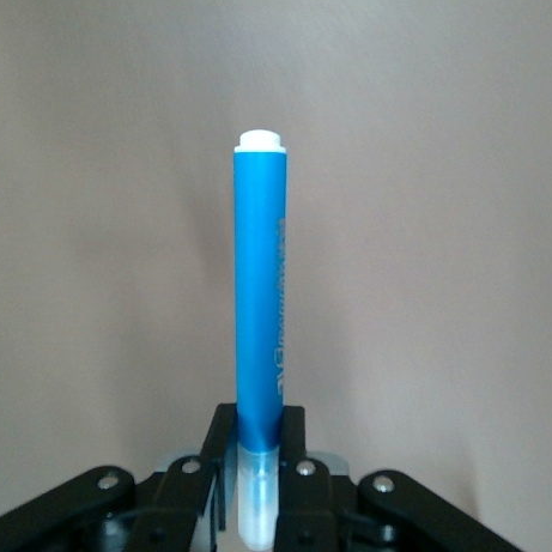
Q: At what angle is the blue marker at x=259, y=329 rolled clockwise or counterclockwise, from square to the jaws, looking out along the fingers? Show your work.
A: Ends: lower x=256, y=550; upper x=261, y=130
Axis, upper to lower (right, down, forward): x=-0.02, y=0.98, z=0.22
Fingers: x=0.03, y=-0.14, z=0.99
Result: 2 degrees clockwise
